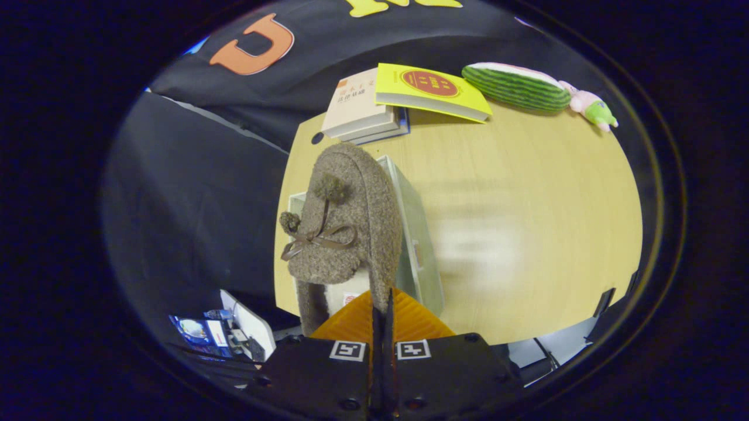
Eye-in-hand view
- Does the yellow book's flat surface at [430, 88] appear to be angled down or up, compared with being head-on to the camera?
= up
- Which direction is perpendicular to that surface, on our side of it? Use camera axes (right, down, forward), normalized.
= x=0.07, y=-0.19, z=-0.98
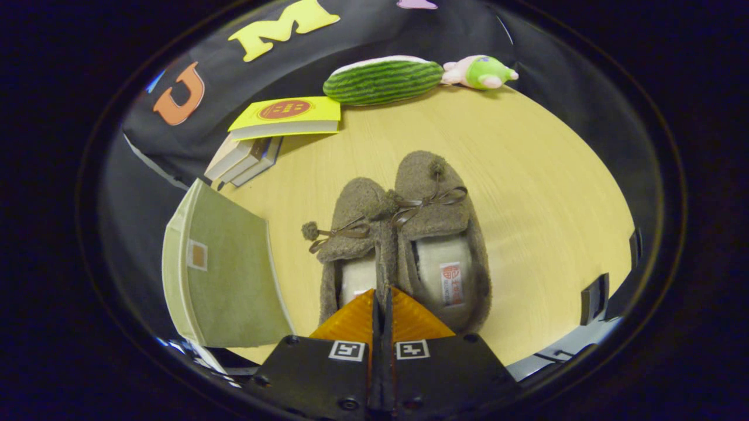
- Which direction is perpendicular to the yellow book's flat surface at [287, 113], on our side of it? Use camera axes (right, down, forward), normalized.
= x=0.20, y=-0.48, z=-0.85
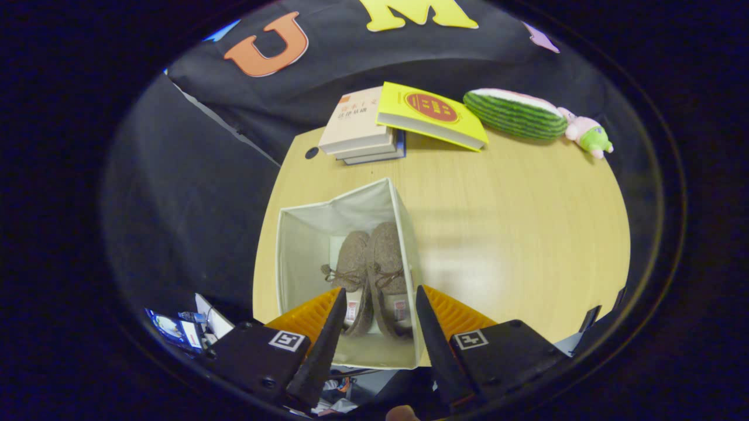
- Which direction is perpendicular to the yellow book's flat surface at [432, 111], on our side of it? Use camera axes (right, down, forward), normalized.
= x=0.18, y=-0.30, z=-0.94
